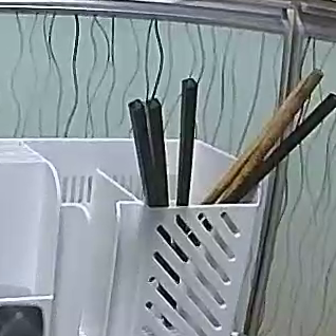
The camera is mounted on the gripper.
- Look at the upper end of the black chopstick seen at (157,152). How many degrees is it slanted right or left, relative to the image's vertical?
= left by 4°
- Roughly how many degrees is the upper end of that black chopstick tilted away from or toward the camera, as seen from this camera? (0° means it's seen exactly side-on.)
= toward by 51°
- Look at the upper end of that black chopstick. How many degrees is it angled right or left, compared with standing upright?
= left by 8°
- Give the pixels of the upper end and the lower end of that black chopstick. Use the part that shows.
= (153,97) and (161,207)
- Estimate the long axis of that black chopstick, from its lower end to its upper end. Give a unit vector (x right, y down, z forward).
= [-0.02, -0.61, -0.79]
